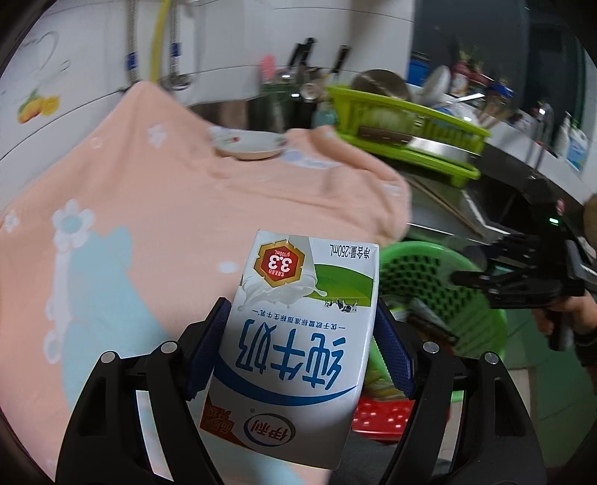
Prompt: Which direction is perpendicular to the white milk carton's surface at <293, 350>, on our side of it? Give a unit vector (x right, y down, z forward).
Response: (-0.12, -0.52, -0.84)

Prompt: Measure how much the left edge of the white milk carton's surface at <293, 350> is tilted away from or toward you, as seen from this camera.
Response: 8° away

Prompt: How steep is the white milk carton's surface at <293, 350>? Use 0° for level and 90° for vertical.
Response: 18°

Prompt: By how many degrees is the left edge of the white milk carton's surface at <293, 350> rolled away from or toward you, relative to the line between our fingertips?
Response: 7° away

